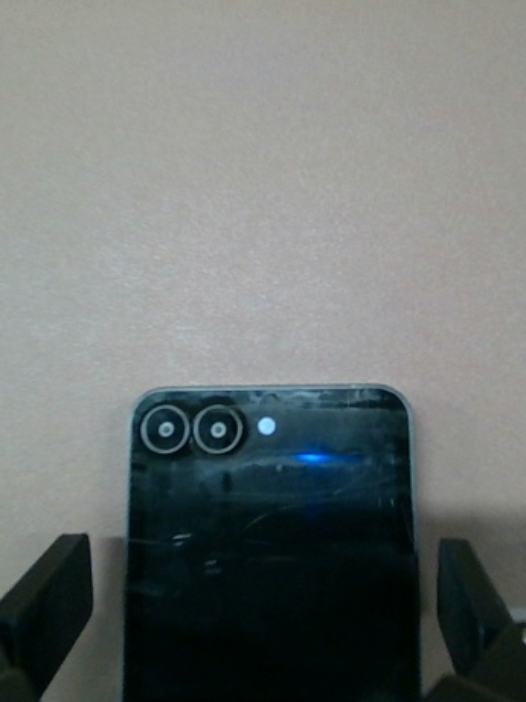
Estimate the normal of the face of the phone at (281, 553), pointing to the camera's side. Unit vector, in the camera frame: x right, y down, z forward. [-0.11, -0.11, -0.99]
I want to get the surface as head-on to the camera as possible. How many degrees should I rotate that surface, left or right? turn it 5° right
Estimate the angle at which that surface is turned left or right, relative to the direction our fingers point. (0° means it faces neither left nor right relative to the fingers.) 2° left
